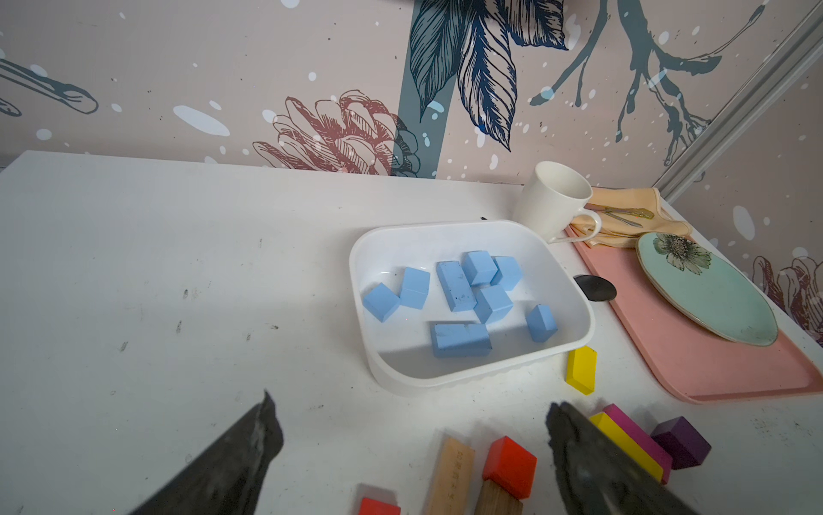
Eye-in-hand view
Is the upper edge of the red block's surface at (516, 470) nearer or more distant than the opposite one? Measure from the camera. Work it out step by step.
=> Normal (right, down, forward): (0.21, -0.66, -0.72)
Result: more distant
